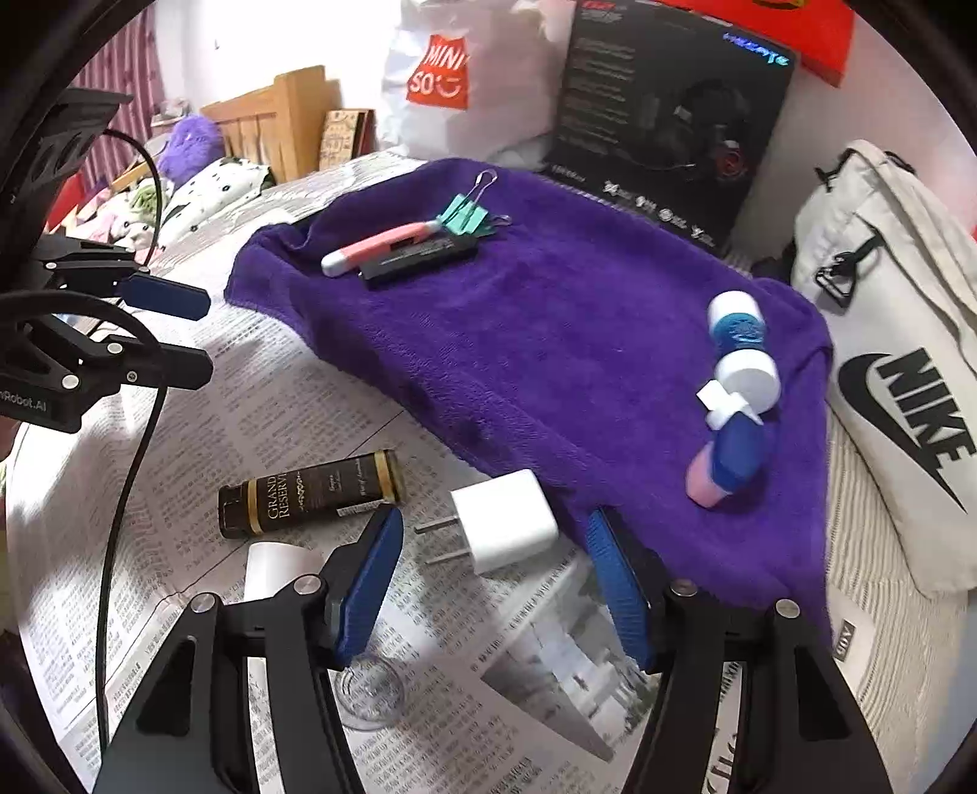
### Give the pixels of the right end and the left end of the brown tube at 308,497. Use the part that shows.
400,472 and 217,520

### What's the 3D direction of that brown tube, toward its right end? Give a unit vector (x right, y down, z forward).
[0.93, -0.23, 0.28]

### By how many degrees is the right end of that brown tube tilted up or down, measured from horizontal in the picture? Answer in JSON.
{"direction": "up", "degrees": 15}

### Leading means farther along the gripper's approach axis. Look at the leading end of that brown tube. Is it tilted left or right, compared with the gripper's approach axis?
Right.

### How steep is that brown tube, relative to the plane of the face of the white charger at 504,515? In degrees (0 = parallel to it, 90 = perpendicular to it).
4 degrees.

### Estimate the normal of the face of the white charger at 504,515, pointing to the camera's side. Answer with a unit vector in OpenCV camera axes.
[0.02, -0.61, -0.80]

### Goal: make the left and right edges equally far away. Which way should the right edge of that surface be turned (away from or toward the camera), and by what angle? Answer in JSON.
{"turn": "toward", "degrees": 3}

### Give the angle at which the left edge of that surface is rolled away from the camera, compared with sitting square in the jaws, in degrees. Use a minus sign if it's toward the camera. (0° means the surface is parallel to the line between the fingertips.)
-2

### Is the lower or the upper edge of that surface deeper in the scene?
The upper edge.

